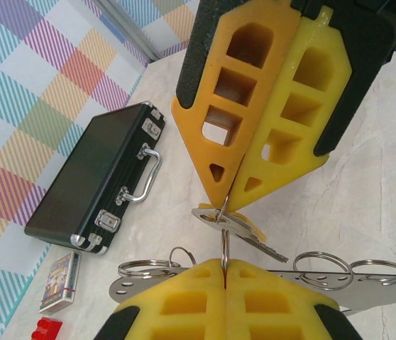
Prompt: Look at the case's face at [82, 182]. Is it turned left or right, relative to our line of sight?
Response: left

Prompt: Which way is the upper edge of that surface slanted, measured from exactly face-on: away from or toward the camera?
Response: away from the camera

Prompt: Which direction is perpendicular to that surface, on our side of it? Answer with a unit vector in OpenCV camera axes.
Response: x=-0.57, y=-0.52, z=-0.64

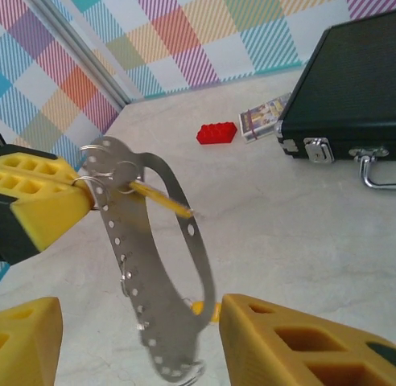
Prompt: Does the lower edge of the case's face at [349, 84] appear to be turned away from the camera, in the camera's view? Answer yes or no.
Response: no

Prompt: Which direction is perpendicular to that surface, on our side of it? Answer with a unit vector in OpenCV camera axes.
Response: x=-0.48, y=-0.59, z=-0.66

